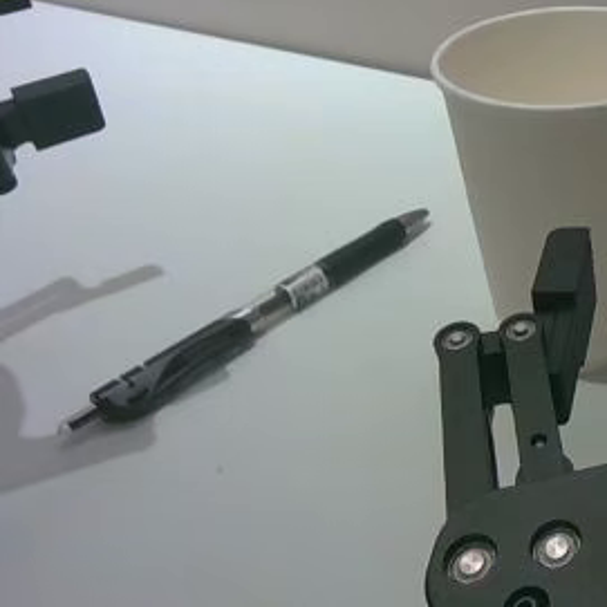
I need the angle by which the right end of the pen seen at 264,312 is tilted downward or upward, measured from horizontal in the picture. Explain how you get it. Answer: Ends: right 426,211; left 64,438
Result: 32° upward
